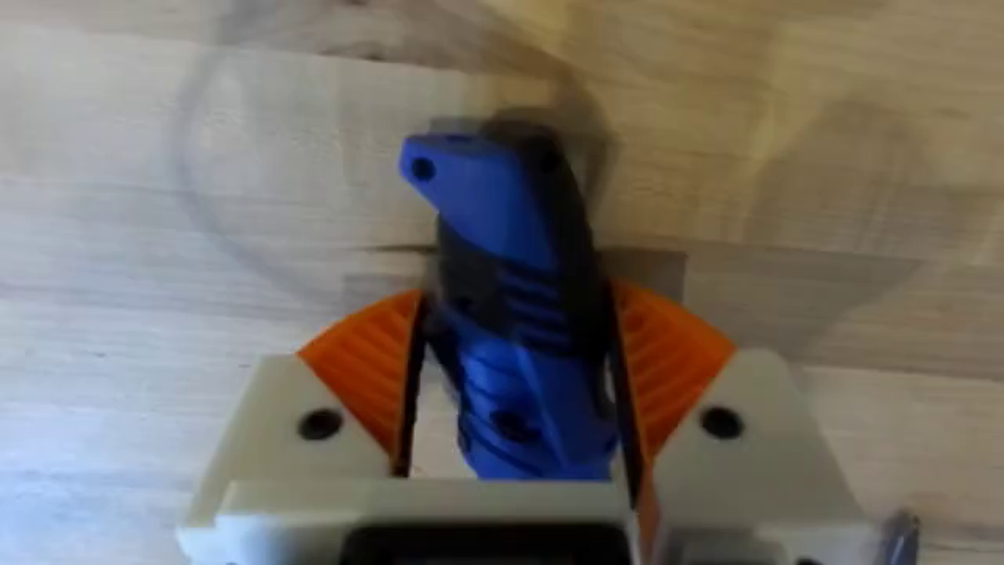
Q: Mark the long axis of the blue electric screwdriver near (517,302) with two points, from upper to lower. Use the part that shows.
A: (489,121) and (545,490)
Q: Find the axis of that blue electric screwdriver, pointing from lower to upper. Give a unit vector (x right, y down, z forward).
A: [-0.15, -0.92, -0.35]
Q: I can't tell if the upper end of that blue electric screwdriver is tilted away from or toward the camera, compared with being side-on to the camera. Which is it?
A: toward
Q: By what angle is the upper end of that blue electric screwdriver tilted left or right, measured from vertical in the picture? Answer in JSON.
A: {"direction": "left", "degrees": 9}
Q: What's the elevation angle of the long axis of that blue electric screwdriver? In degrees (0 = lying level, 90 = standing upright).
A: 5°
